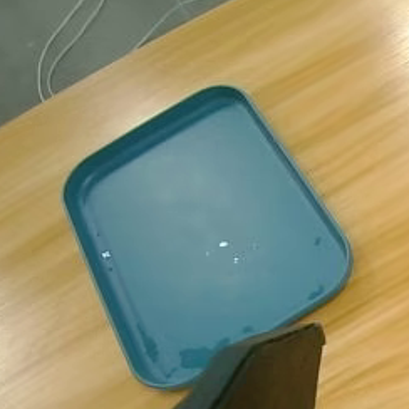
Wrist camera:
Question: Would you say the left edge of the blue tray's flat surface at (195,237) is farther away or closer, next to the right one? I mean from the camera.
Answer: Farther away

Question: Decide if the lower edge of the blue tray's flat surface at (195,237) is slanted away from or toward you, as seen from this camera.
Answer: Toward

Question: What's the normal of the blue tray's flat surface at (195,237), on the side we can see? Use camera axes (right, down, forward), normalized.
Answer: x=-0.52, y=-0.54, z=-0.66

